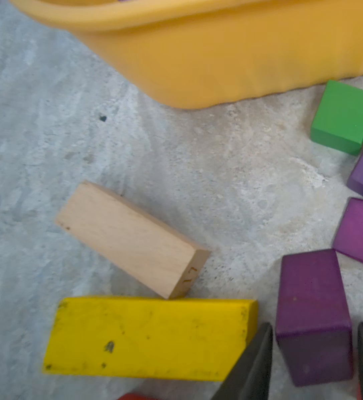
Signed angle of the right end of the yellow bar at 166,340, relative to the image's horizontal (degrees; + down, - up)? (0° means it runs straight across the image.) 3
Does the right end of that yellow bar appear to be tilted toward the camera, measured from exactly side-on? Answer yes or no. yes
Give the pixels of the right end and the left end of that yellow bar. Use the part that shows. 254,345 and 44,333
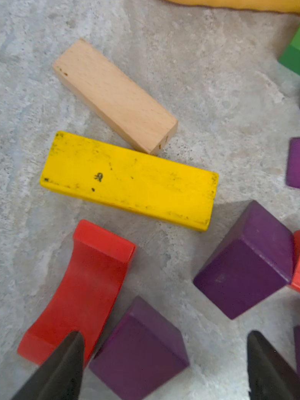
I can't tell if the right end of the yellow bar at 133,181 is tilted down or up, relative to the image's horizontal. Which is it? down
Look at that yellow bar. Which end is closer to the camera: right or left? right
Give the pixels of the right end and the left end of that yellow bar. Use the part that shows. 214,203 and 45,157
